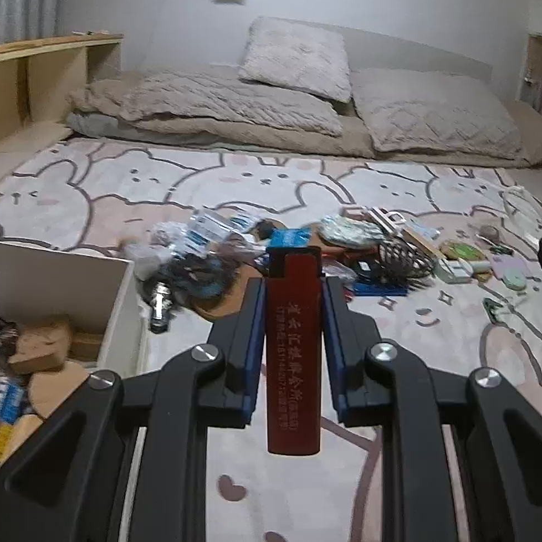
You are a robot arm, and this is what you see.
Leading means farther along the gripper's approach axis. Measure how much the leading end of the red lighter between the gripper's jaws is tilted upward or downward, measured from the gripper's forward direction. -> 63 degrees upward
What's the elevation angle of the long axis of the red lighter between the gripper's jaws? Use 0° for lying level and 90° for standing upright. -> 52 degrees
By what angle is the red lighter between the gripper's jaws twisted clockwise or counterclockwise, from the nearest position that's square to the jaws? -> 1 degree counterclockwise
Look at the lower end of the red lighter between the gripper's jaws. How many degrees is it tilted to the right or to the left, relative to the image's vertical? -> 1 degree to the right
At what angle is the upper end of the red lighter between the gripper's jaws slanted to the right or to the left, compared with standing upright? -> 13 degrees to the left
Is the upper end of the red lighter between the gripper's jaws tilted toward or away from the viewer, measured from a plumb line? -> away from the viewer
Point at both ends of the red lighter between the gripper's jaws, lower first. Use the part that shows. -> (295,456) and (291,247)
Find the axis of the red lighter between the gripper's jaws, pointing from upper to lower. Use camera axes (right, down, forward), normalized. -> (0.01, 1.00, -0.01)
